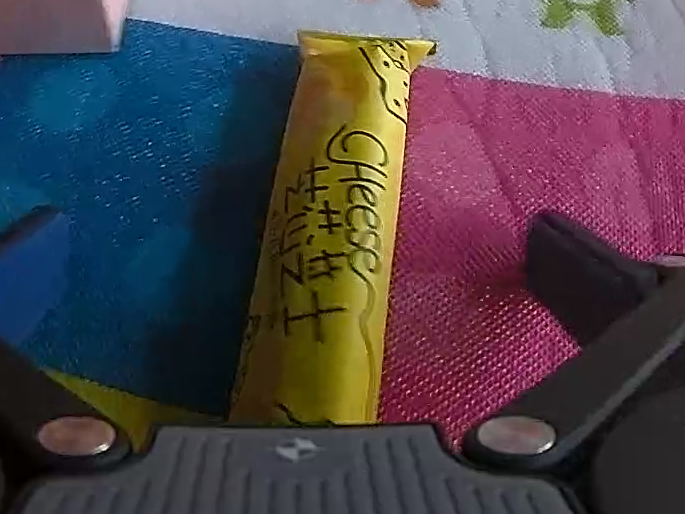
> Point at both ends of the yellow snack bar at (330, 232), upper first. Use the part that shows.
(360, 30) and (298, 432)
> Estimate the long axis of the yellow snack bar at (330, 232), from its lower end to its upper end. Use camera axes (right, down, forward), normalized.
x=0.12, y=-0.89, z=0.45
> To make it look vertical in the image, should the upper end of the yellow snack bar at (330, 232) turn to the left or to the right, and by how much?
turn it to the left by 9 degrees
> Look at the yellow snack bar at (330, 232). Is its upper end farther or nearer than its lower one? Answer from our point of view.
farther
